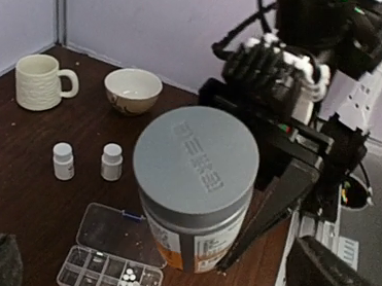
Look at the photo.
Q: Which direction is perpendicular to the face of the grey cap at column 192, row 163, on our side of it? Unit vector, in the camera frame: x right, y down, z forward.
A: (-0.05, -0.48, -0.87)
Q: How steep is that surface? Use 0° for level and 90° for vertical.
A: 24°.
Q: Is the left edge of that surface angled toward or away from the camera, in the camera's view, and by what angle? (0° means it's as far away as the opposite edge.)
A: Away by 3°.
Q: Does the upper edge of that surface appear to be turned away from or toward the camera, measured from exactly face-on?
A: Away.
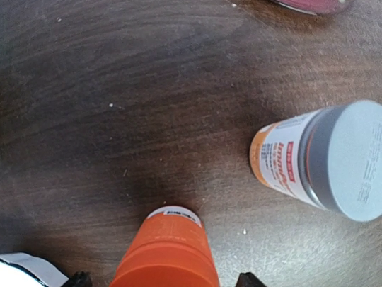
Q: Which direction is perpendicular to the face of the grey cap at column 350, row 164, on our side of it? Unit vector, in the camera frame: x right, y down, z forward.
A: (0.02, -0.02, -1.00)
